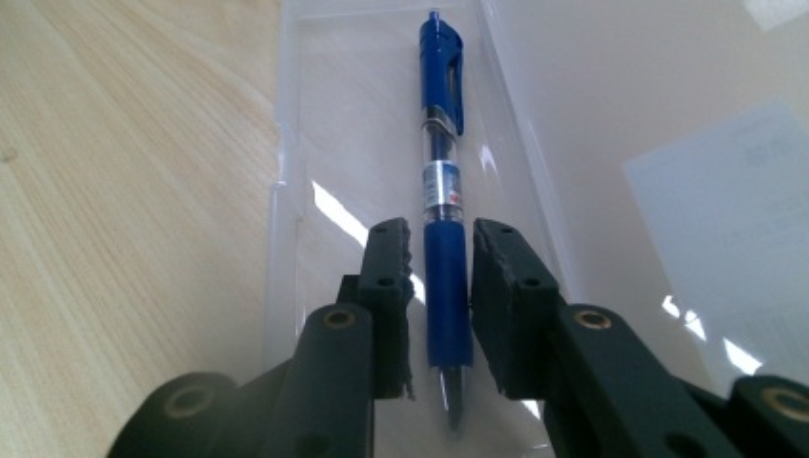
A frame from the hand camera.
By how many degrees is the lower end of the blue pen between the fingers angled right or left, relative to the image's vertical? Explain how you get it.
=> Ends: lower (451, 434); upper (438, 11)
Result: right by 2°
